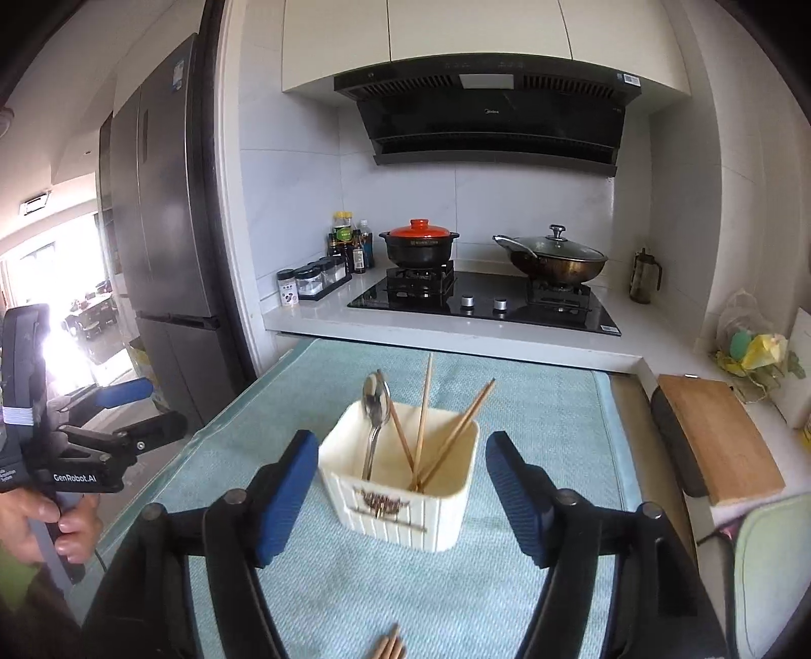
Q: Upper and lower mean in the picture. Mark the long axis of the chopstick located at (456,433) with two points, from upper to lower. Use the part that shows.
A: (492,377) and (418,487)
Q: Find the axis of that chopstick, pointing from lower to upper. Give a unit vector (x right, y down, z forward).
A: [0.55, -0.83, 0.11]
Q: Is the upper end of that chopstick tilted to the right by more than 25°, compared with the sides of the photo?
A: Yes
